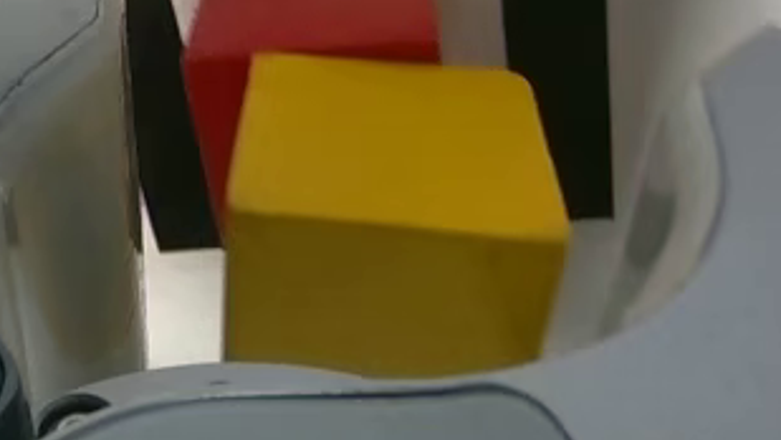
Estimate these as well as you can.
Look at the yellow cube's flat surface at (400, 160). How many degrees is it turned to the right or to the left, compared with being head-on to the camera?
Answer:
right by 5 degrees
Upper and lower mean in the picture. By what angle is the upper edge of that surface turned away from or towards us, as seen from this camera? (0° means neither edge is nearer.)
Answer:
away by 53 degrees
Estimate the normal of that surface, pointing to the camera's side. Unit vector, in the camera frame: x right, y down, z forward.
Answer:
(0.06, -0.76, -0.65)
